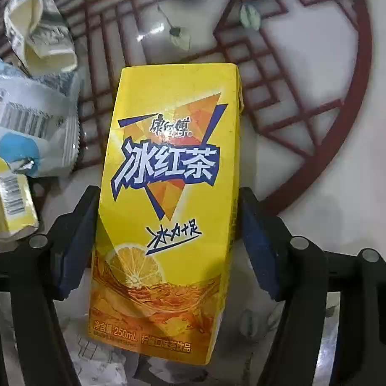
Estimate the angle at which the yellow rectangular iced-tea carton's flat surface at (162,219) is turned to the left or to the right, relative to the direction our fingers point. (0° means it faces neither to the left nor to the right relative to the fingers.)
Left by 16 degrees
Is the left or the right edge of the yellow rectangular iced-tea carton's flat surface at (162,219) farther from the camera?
Left
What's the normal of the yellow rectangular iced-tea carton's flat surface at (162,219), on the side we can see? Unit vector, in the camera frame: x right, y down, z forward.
x=-0.13, y=-0.06, z=-0.99
